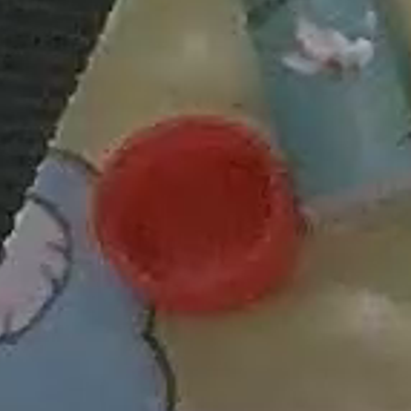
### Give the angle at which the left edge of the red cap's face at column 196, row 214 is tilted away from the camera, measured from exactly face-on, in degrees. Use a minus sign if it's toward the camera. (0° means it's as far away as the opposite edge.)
21

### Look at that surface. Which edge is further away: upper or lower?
The upper edge.

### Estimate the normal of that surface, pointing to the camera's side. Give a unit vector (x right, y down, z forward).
(-0.33, -0.34, -0.88)

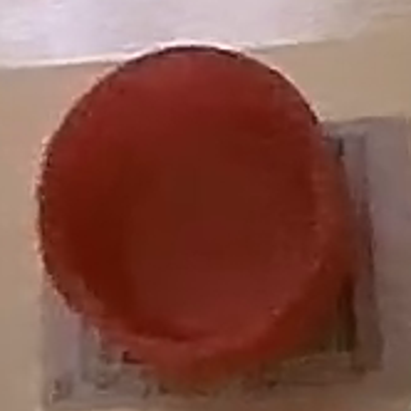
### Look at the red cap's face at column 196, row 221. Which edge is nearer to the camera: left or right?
The right edge.

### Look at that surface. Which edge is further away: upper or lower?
The upper edge.

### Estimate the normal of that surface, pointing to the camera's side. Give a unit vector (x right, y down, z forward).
(-0.28, -0.16, -0.95)

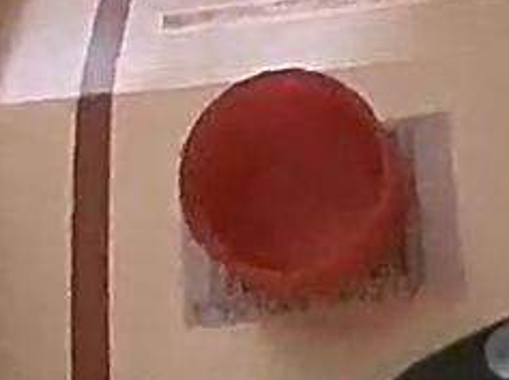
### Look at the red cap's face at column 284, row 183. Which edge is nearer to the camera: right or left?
The right edge.

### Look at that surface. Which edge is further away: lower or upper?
The upper edge.

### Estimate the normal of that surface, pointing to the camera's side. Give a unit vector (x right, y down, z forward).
(-0.30, -0.22, -0.93)

